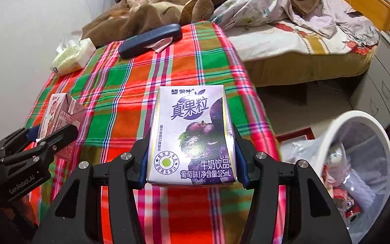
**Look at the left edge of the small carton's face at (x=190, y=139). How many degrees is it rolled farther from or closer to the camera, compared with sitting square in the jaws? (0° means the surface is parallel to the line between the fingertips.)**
farther from the camera by 3°

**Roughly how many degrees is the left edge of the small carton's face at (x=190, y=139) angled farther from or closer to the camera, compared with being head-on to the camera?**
farther from the camera by 4°

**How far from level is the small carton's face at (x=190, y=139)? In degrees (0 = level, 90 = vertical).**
6°

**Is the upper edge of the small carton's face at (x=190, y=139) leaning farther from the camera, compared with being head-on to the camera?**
yes

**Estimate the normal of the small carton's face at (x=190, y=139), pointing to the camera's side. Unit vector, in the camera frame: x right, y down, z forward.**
[-0.03, -0.45, -0.89]

